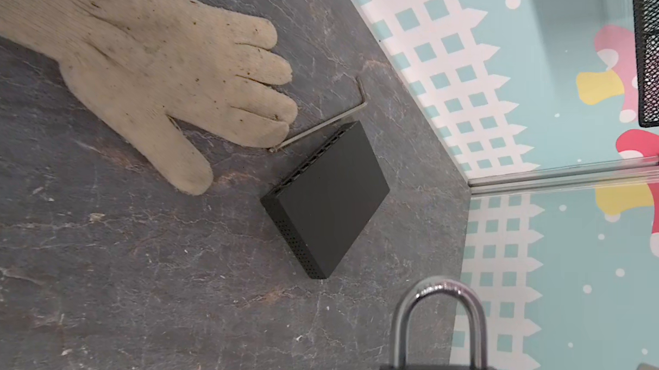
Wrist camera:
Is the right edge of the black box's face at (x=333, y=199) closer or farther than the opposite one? Farther
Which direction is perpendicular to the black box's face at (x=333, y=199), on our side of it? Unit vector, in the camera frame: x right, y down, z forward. (0.72, -0.11, -0.69)
